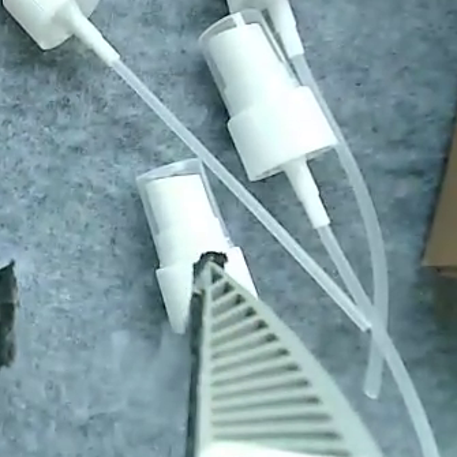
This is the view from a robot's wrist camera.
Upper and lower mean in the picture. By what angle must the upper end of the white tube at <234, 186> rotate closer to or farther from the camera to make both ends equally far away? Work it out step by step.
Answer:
Ends: upper <114, 61>; lower <370, 327>
Axis, lower to upper (right, down, forward): [-0.66, -0.74, -0.07]
Result: Turn it farther from the camera by 2 degrees.
